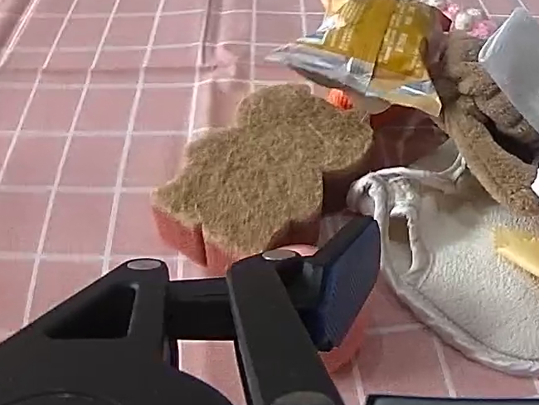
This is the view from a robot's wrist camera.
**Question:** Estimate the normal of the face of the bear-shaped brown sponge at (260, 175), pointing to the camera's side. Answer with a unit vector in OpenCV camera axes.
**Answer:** [-0.01, -0.67, -0.74]

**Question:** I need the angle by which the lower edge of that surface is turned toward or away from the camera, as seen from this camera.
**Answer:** toward by 45 degrees

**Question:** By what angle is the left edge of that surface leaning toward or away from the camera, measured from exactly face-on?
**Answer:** away by 1 degree

